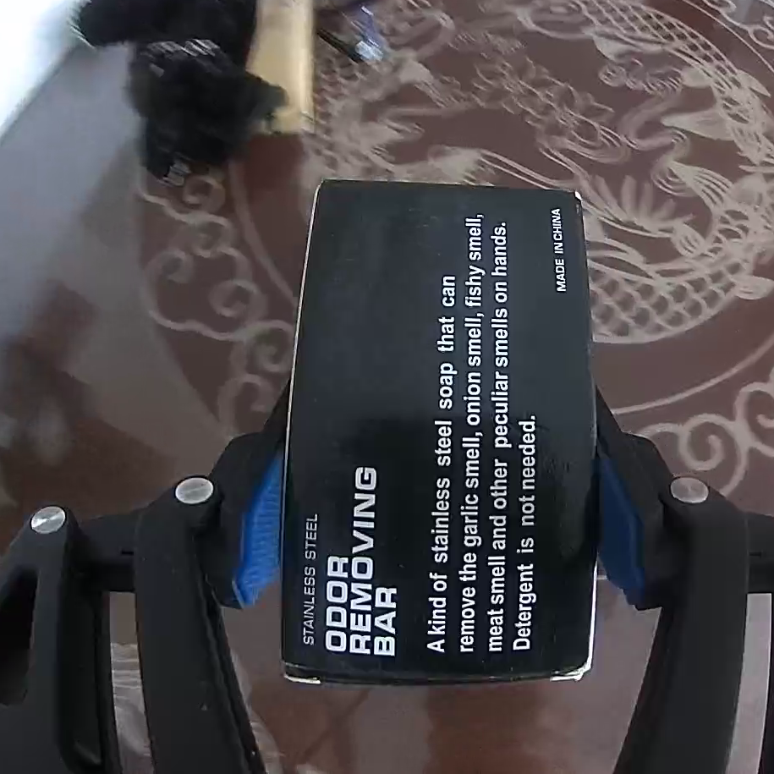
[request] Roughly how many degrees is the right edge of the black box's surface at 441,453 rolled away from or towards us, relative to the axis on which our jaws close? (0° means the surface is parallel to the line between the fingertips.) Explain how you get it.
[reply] Normal (right, down, forward): [-0.09, -0.22, -0.97]
Line between the fingertips: [1.00, 0.01, -0.09]
Result: 0 degrees
